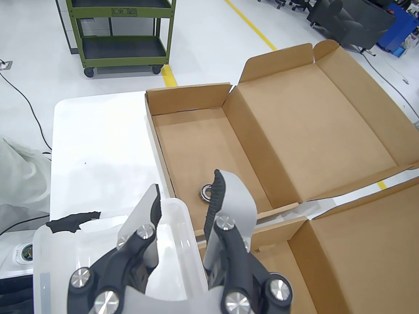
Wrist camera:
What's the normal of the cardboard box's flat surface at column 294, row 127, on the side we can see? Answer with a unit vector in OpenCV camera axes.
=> x=-0.07, y=-0.44, z=-0.89
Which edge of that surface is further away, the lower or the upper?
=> The upper edge
